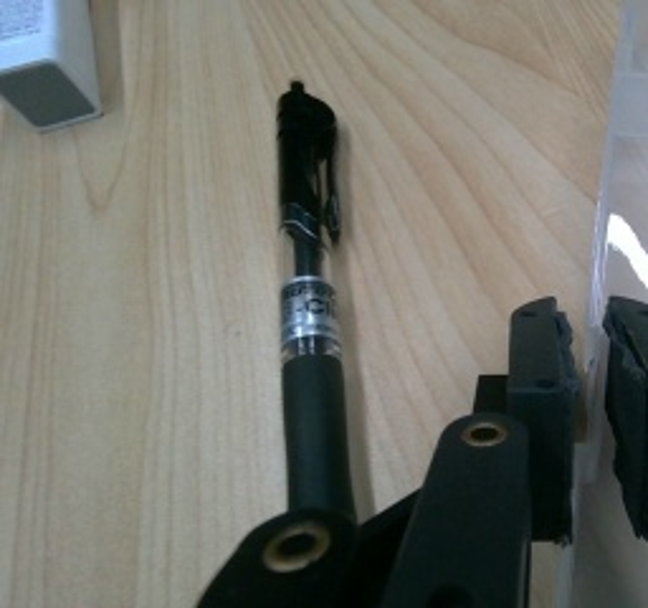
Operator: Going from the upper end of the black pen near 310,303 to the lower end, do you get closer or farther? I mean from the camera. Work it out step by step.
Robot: Ends: lower 314,521; upper 308,83
Axis, upper to lower (right, down, forward): [0.02, 0.81, -0.59]
Result: closer
